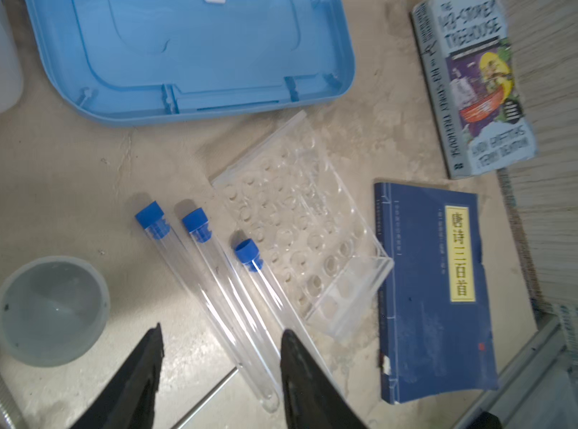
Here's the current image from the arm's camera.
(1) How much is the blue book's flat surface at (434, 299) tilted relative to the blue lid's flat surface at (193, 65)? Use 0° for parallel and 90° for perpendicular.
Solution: 5 deg
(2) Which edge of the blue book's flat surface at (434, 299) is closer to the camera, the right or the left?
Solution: left
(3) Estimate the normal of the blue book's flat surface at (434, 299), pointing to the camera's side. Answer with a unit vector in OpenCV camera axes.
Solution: [0.51, -0.08, -0.86]
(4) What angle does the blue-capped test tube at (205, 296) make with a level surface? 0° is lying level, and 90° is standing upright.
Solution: 1 deg
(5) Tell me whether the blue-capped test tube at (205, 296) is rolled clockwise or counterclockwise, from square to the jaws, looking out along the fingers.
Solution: counterclockwise
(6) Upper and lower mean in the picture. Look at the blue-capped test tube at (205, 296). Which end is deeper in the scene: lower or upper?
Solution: lower
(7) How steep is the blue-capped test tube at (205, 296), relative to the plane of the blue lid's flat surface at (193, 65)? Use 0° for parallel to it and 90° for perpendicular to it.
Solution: 0 deg
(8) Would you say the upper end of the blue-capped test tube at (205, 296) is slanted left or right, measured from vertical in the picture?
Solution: left
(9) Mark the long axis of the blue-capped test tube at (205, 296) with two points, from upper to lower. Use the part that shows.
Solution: (145, 207) and (279, 405)
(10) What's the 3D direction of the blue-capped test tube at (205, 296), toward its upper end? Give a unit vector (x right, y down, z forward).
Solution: [-0.49, -0.82, -0.30]
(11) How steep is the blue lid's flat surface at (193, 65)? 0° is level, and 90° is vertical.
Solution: 1 deg
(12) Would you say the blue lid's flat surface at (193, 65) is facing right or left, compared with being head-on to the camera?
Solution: right
